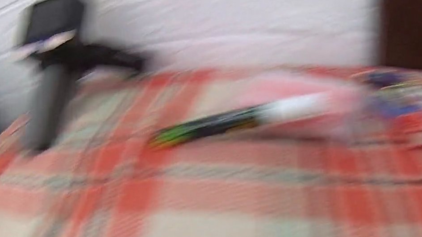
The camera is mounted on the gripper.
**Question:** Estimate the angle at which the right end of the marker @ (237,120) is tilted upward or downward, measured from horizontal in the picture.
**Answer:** 13° up

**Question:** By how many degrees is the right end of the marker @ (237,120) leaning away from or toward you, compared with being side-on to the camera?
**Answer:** 21° toward

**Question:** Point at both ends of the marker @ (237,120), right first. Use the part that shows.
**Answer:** (326,102) and (149,142)

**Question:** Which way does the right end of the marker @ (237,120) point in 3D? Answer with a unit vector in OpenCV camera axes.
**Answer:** [0.89, -0.22, -0.41]

